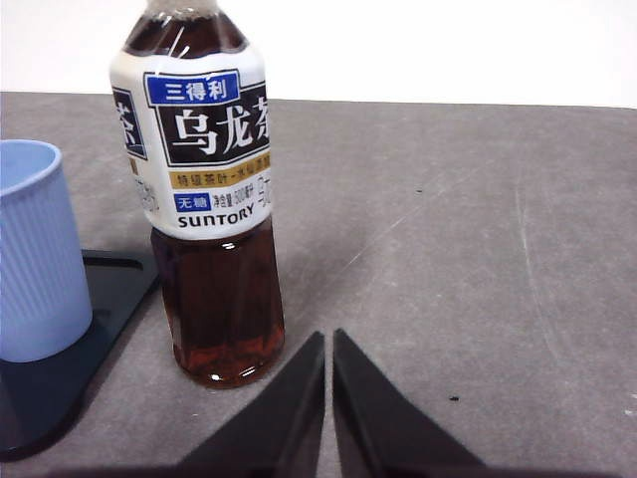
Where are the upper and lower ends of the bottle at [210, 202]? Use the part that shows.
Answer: [184, 0] and [232, 386]
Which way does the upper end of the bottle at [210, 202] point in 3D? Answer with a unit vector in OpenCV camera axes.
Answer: [0.02, -0.85, -0.53]
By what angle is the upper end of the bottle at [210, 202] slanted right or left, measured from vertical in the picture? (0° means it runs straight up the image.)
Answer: 7 deg left
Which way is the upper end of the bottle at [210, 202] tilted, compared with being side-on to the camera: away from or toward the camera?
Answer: toward the camera
